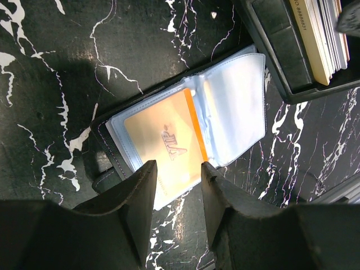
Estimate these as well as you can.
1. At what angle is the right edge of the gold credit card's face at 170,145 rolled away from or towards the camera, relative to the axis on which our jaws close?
Away by 30°.
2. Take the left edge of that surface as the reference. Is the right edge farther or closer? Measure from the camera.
Farther.
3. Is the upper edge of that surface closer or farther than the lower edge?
Closer.
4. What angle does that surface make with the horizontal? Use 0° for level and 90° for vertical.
1°.
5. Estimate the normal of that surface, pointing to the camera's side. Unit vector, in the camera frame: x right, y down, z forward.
x=0.50, y=0.35, z=-0.79
